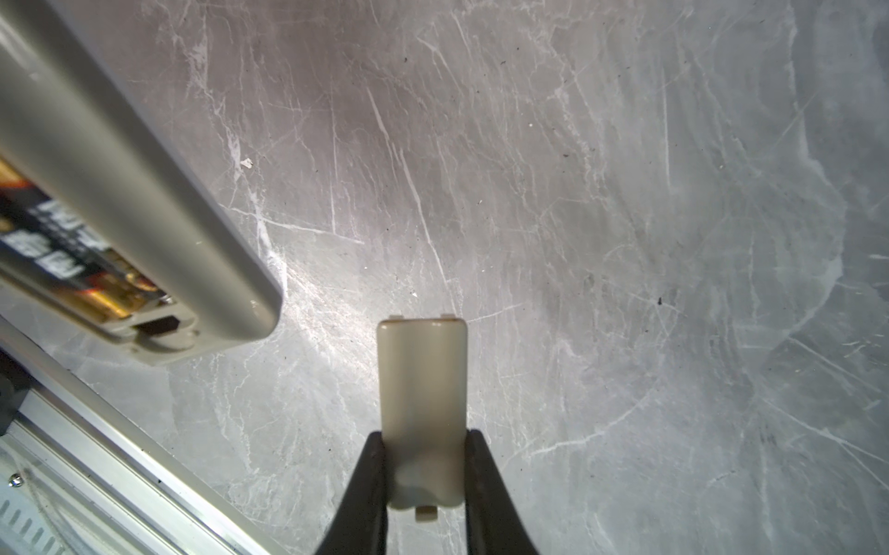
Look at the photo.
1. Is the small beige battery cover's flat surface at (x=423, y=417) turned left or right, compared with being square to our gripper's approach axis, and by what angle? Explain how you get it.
Normal (right, down, forward): [0.08, 0.16, -0.98]
Fingers: [-0.04, -0.47, 0.88]
Result: 2° right.
